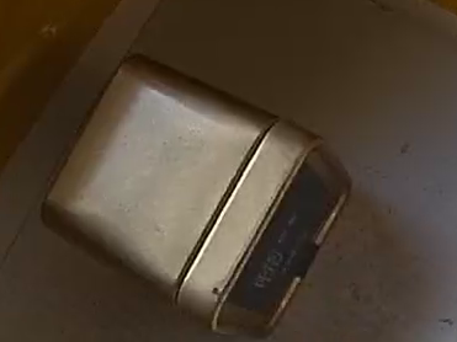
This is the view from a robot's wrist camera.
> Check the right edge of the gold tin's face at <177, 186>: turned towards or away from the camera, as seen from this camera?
Towards the camera.
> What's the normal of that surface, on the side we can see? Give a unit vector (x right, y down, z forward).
x=-0.33, y=-0.24, z=-0.91
